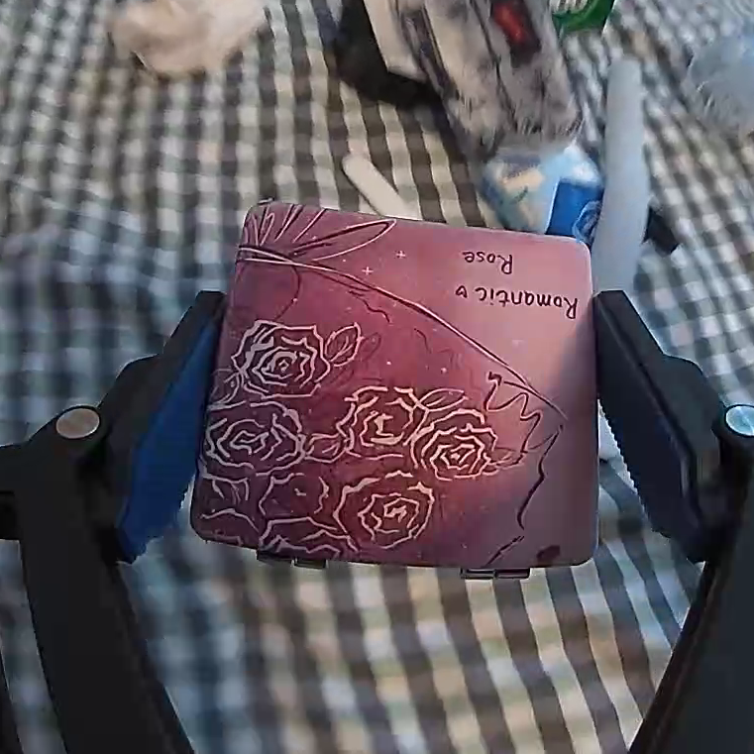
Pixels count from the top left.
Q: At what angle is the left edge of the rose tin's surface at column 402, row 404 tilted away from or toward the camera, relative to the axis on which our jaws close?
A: toward the camera by 2 degrees
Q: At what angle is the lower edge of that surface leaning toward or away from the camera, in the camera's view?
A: toward the camera by 11 degrees
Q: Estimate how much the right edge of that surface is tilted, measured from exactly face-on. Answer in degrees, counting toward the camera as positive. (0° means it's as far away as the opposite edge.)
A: -2
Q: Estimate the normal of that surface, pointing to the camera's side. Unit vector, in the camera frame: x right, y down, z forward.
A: (0.00, -0.23, -0.97)
